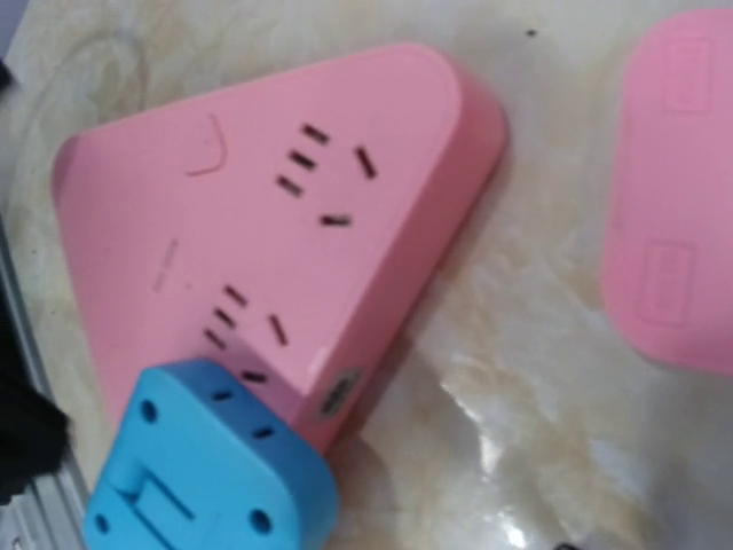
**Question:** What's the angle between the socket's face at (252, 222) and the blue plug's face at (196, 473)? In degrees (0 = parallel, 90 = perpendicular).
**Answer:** 2 deg

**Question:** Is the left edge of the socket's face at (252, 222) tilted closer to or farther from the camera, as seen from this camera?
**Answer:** farther

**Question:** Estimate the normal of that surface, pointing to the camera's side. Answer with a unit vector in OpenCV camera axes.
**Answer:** x=-0.48, y=0.00, z=-0.88

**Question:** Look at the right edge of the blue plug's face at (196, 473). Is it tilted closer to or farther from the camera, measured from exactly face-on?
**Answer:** closer

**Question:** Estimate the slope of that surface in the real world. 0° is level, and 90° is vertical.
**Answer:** 13 deg

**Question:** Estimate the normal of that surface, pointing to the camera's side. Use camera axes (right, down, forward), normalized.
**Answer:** x=-0.45, y=0.02, z=-0.89

